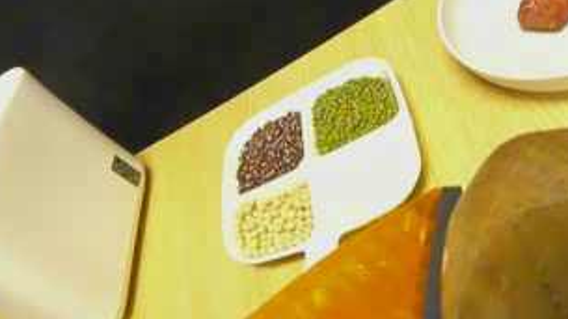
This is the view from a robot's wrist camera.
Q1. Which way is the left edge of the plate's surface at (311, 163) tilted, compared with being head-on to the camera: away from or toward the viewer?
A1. away from the viewer

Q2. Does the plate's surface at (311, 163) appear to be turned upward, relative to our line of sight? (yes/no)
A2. yes

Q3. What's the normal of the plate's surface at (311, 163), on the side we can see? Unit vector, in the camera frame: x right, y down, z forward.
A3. (-0.62, -0.52, -0.59)

